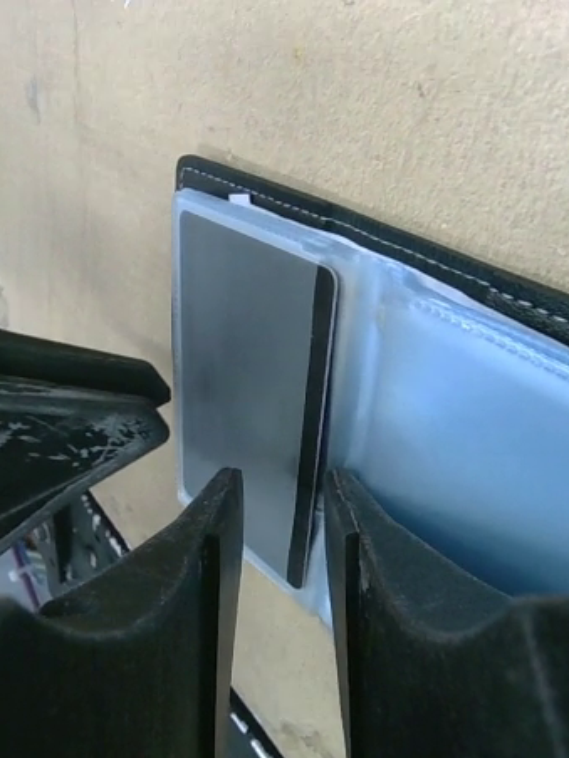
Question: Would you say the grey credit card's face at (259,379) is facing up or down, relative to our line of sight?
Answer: Down

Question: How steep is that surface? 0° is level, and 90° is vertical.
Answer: 2°

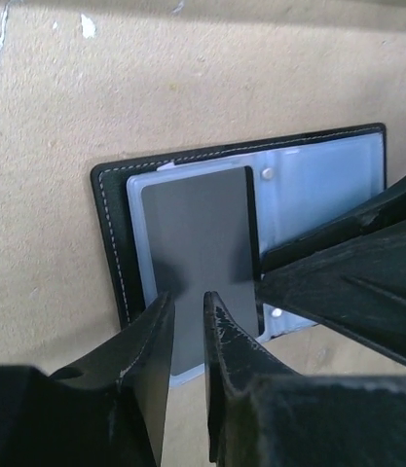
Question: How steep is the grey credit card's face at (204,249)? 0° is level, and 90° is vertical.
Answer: 1°

